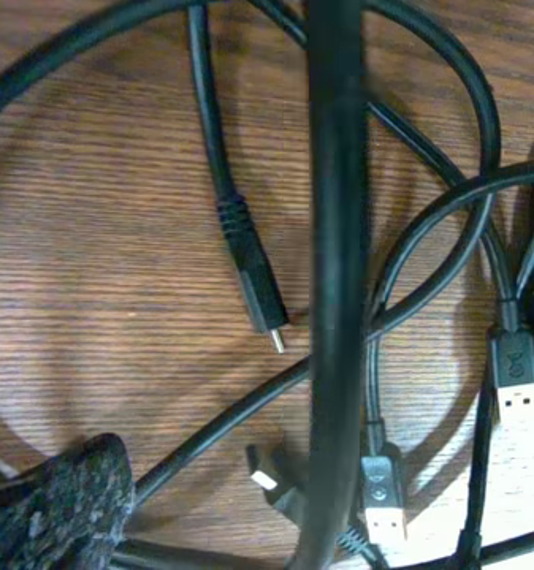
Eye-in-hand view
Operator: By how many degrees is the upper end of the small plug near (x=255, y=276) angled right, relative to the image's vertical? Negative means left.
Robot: -19
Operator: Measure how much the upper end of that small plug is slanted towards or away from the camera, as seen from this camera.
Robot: towards by 3 degrees
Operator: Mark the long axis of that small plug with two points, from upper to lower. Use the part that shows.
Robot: (x=227, y=198) and (x=282, y=352)
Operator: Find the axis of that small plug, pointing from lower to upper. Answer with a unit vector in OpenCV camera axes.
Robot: (-0.32, -0.94, -0.08)
